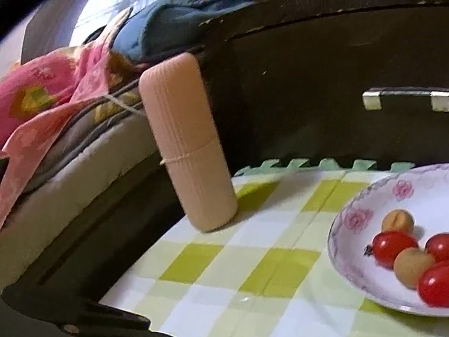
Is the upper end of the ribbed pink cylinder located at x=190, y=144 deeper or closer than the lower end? Closer
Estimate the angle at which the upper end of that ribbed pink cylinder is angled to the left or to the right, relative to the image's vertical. 17° left
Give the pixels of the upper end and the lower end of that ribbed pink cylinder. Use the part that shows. x=167, y=59 and x=218, y=229
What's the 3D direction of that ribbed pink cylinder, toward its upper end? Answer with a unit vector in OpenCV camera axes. [-0.31, -0.89, -0.33]
